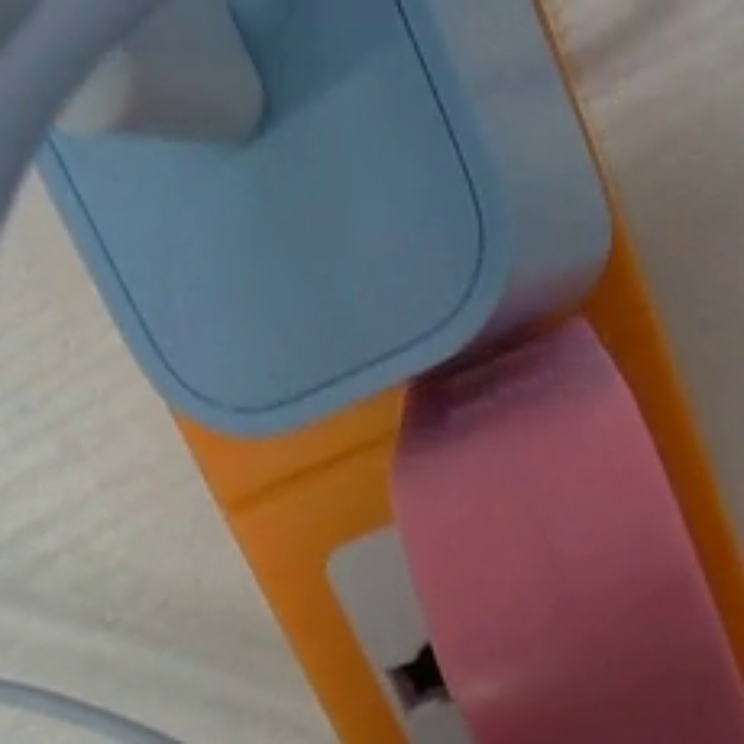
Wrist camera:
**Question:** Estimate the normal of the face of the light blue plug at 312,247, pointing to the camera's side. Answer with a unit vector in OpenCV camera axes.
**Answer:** [-0.26, 0.16, -0.95]

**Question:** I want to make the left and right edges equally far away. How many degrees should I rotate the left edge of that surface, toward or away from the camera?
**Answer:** Turn it 17 deg toward the camera.

